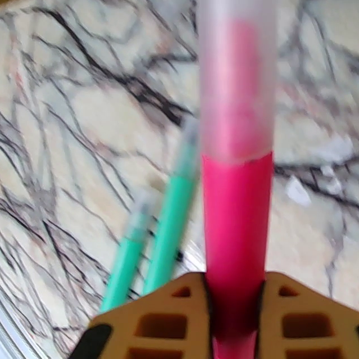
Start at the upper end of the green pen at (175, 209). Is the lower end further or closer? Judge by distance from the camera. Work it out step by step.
Ends: lower (153, 297); upper (199, 119)
Axis, upper to lower (right, down, forward): [-0.26, 0.96, 0.09]
Result: Further
